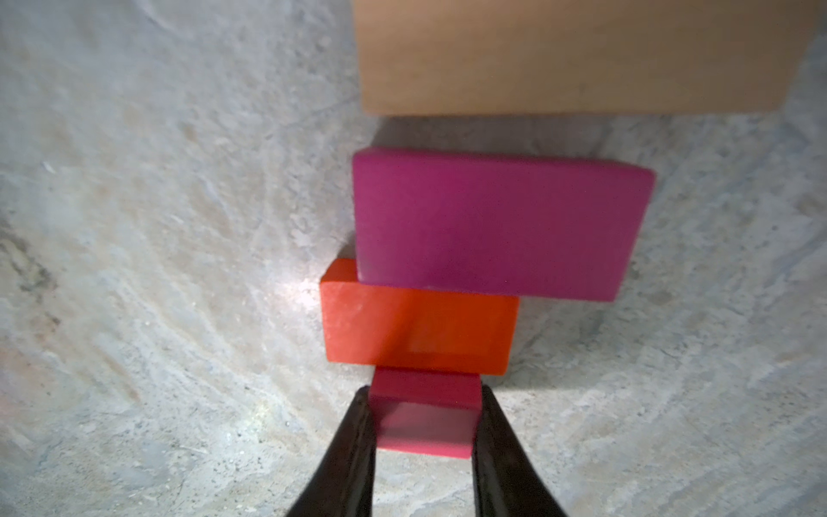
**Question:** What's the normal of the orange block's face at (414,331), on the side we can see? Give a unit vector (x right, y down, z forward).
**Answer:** x=-0.04, y=0.43, z=-0.90

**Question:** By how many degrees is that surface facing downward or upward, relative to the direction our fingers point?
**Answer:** 1 degree up

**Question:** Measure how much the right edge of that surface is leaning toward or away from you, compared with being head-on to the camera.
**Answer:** 3 degrees toward

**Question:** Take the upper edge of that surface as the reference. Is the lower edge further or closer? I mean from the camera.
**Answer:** Further

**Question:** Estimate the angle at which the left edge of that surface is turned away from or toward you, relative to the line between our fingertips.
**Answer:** 1 degree away

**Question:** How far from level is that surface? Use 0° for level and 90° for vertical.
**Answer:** 2 degrees

